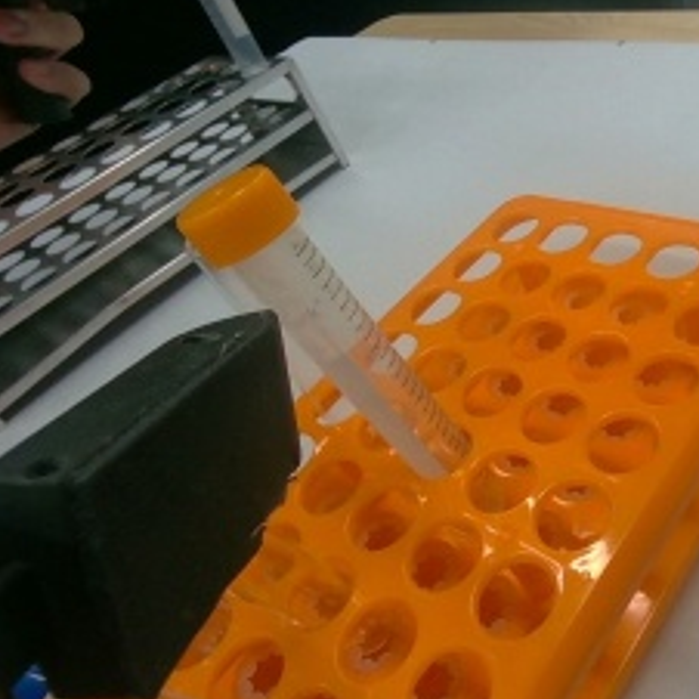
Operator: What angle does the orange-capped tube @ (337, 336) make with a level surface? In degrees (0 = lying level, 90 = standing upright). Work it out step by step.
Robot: Ends: upper (211, 188); lower (451, 469)
Axis, lower to upper (right, down, forward): [-0.56, -0.69, -0.45]
Up: [-0.46, -0.69, -0.57]
Result: 81°
